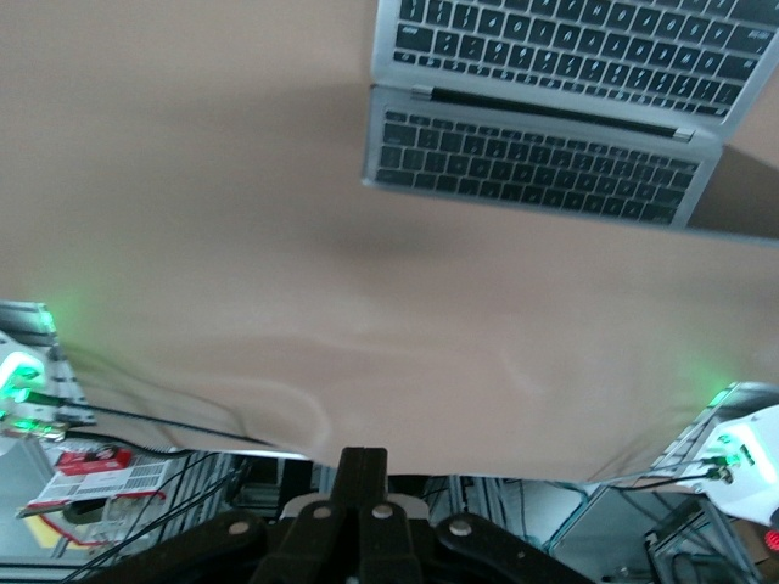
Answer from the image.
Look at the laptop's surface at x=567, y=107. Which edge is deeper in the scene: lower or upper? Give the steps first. Normal (right, down, forward): (0.01, 0.63, -0.77)
Result: lower
